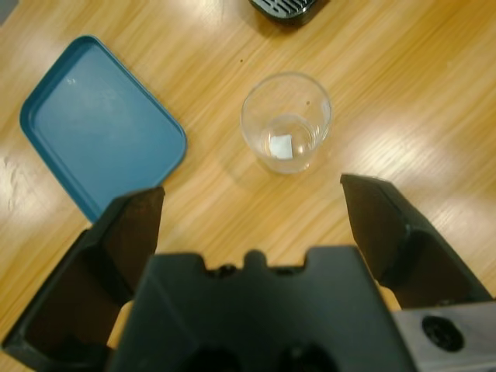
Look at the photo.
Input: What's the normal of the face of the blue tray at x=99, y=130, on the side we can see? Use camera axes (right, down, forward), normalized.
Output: x=-0.20, y=-0.08, z=-0.98
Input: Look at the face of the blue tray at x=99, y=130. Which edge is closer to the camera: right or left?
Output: right
